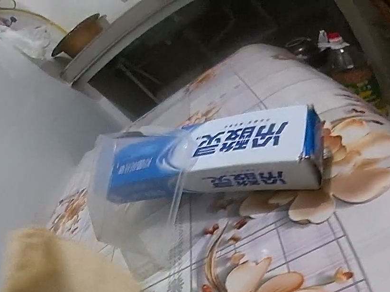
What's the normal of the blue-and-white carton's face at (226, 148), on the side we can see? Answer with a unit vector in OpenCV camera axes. (-0.58, -0.58, -0.56)
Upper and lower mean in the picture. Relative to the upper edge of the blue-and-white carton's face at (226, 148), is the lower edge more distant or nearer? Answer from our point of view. Nearer
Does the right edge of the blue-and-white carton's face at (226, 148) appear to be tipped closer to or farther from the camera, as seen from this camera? Closer
